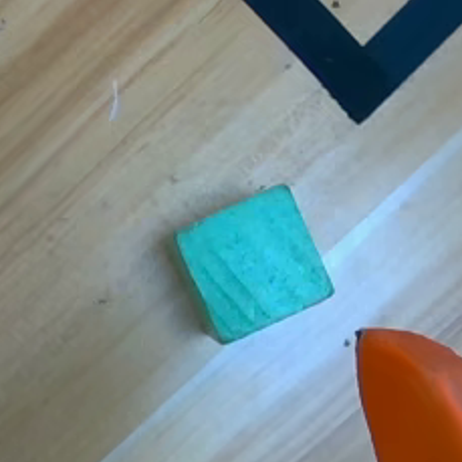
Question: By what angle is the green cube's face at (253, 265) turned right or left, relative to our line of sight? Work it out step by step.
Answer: Normal (right, down, forward): (0.14, -0.06, -0.99)
Result: Right by 10°.

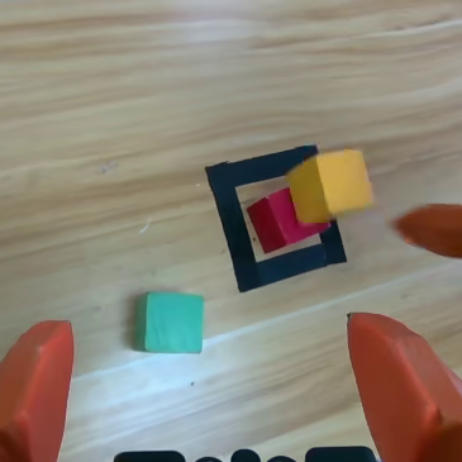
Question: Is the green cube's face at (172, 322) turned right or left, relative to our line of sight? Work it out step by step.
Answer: Normal (right, down, forward): (0.35, -0.21, -0.91)
Result: Right.

